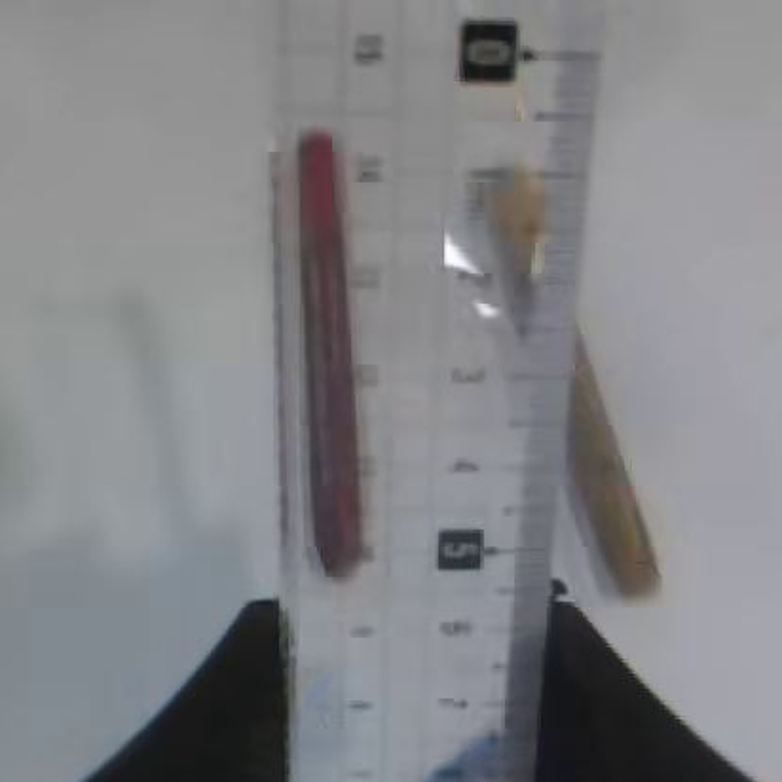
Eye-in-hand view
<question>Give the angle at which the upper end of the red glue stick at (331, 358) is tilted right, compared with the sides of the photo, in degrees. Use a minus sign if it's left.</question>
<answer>-3</answer>
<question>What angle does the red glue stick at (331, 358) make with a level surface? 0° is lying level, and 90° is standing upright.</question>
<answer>37 deg.</answer>
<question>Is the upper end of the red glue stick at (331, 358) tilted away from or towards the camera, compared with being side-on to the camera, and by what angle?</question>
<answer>20 deg towards.</answer>
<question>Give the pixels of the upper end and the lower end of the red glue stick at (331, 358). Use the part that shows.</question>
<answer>(320, 131) and (342, 576)</answer>
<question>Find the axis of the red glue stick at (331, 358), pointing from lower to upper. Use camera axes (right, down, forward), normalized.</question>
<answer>x=-0.02, y=-0.93, z=-0.36</answer>
